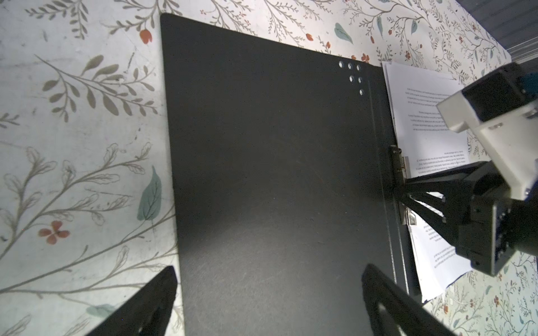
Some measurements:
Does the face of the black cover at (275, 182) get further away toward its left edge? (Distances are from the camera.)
no
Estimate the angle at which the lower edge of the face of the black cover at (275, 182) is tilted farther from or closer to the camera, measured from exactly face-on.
closer by 3°
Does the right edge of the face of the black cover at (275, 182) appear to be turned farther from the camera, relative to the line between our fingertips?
yes
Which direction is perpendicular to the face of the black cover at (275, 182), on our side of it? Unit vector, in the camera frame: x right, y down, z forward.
(0.42, -0.10, -0.90)
